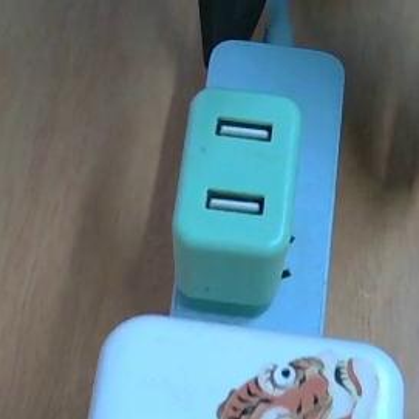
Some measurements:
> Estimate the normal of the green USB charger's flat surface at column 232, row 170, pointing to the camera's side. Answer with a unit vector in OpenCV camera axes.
x=0.00, y=-0.46, z=-0.89
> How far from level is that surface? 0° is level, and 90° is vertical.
1°
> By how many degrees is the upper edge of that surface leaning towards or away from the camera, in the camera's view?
31° away from the camera
